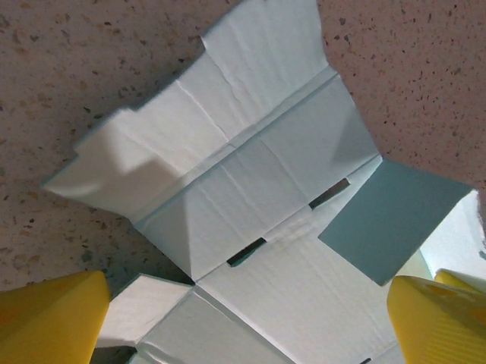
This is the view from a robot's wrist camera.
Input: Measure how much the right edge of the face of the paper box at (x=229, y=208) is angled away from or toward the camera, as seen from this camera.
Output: 14° away from the camera
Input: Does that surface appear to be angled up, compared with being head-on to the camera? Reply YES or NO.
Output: NO
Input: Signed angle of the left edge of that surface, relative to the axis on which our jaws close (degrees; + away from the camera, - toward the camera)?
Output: -16
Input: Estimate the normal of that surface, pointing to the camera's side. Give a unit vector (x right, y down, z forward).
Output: x=0.26, y=0.36, z=-0.89
